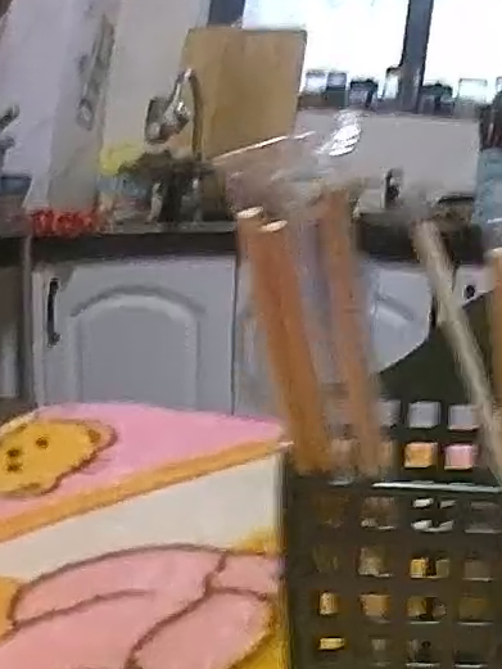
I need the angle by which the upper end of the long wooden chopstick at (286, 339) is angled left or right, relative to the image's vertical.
left by 12 degrees
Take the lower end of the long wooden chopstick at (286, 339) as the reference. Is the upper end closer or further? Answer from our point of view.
closer
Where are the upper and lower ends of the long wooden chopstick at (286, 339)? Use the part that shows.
(259, 206) and (317, 473)
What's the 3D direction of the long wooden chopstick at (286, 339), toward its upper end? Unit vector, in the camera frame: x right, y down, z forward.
x=-0.23, y=-0.83, z=-0.51
